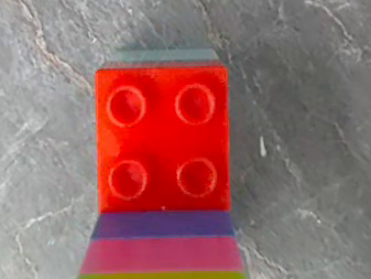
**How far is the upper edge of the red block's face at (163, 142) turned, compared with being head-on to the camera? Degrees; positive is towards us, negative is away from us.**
6

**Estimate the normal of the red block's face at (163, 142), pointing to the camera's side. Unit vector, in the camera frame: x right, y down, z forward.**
x=0.02, y=0.11, z=-0.99

